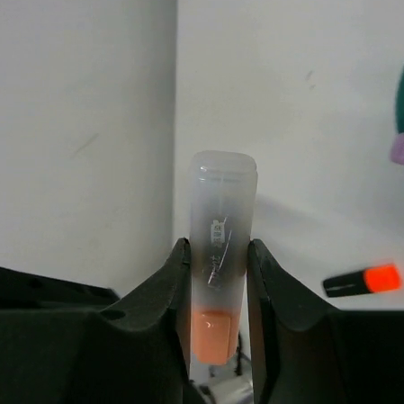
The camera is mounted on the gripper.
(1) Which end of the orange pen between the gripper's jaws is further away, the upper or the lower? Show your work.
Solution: Ends: upper (x=223, y=151); lower (x=214, y=365)
Axis, lower to upper (right, down, forward): (0.01, -0.84, -0.54)
Result: lower
